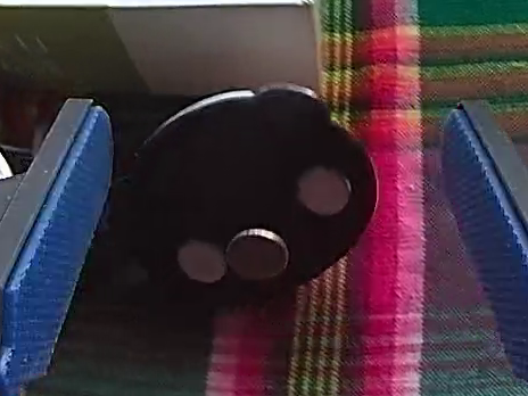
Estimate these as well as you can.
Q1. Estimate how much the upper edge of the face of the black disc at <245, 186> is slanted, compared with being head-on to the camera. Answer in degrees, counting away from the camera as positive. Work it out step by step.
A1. Normal (right, down, forward): x=-0.01, y=0.43, z=-0.90
Result: -25

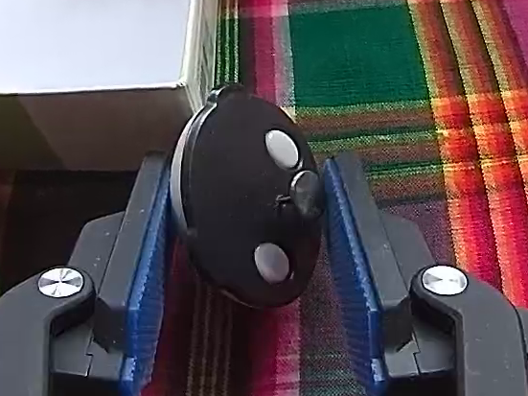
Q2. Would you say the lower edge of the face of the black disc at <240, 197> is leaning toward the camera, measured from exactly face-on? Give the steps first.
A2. Normal (right, down, forward): x=0.60, y=-0.22, z=-0.77
Result: Yes

